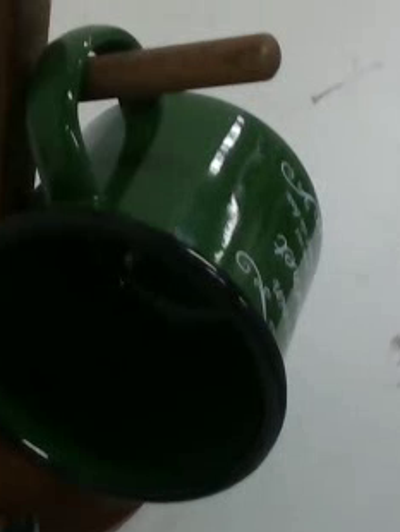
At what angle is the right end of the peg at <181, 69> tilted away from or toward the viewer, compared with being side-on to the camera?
Toward by 29 deg.

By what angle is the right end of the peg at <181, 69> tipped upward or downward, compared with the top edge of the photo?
Up by 7 deg.

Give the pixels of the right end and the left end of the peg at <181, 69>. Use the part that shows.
<281, 56> and <84, 81>

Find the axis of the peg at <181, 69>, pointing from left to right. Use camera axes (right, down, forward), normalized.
[0.88, 0.00, -0.47]

